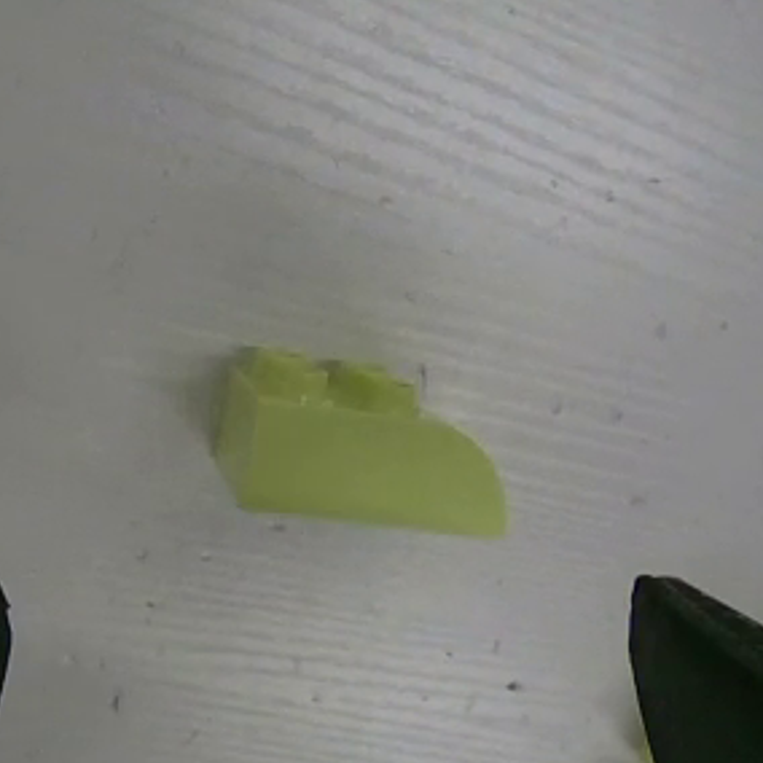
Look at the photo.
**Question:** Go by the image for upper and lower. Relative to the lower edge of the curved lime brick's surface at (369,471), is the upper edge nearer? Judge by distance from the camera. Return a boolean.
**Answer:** True

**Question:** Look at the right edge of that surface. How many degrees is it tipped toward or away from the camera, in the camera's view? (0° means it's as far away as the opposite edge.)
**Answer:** 16 degrees away.

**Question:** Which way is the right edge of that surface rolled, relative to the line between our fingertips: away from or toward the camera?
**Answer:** Away.

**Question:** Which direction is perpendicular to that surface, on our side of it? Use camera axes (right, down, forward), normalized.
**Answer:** x=0.28, y=0.16, z=-0.95

